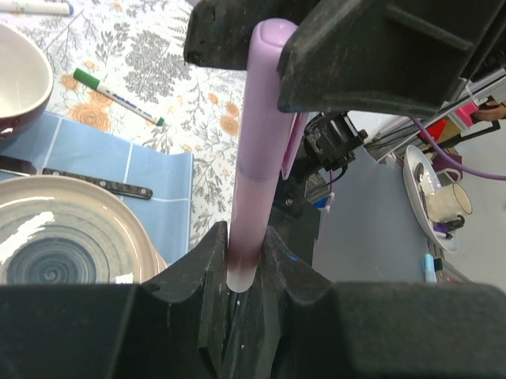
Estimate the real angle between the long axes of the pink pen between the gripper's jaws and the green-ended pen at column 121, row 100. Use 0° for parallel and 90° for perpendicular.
56°
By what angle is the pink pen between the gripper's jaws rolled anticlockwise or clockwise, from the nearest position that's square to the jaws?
Clockwise by 4°
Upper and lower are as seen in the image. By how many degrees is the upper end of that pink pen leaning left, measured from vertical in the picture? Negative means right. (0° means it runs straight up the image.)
-7
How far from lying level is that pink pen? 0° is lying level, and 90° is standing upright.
57°
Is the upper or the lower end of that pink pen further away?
Lower
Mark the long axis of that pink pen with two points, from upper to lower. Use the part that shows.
column 274, row 18 and column 240, row 292
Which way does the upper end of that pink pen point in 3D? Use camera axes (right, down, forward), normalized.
[0.08, -0.68, -0.73]
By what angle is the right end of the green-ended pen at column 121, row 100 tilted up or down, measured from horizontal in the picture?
Down by 32°
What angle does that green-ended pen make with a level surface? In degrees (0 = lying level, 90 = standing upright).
2°
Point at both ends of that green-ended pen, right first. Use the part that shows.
column 163, row 125 and column 74, row 71
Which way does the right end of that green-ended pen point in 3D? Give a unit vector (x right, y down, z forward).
[0.77, 0.46, 0.43]
